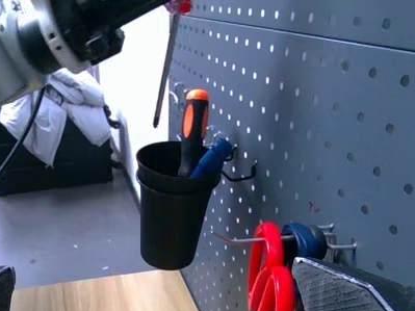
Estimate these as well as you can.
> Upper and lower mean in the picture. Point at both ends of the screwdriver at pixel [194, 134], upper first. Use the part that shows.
[201, 89] and [187, 177]
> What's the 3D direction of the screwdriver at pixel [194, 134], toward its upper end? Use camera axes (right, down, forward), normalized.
(0.14, -0.99, 0.10)
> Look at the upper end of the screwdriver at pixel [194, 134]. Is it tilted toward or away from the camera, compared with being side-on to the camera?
away
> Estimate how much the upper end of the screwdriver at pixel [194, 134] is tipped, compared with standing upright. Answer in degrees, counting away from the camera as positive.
25
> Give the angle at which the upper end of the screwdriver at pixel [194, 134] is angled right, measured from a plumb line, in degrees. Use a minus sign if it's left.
9
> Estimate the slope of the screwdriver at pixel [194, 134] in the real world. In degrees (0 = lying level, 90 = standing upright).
64°
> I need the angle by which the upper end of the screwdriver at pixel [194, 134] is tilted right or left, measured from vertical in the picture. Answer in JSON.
{"direction": "right", "degrees": 9}
